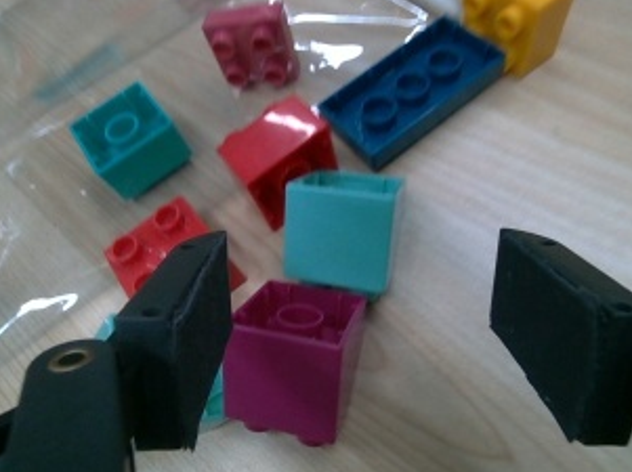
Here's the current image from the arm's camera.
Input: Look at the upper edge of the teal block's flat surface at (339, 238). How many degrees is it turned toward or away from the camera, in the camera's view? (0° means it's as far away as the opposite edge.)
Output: Toward by 16 degrees.
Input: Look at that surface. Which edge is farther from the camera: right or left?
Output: Left.
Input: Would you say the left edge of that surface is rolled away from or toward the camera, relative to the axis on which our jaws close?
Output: Away.
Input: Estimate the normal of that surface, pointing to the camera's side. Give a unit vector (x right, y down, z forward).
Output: x=-0.24, y=0.27, z=-0.93
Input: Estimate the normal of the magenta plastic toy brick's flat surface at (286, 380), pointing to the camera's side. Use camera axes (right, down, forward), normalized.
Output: x=-0.25, y=0.24, z=-0.94
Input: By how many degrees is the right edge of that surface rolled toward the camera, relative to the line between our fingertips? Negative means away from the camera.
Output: 14
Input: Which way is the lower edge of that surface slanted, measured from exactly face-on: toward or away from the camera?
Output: Away.
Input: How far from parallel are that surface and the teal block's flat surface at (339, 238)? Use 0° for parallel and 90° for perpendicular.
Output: 2 degrees.
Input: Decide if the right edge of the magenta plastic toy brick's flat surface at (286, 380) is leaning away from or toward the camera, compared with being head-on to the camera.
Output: Toward.
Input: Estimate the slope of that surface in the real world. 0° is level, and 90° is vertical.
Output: 39 degrees.
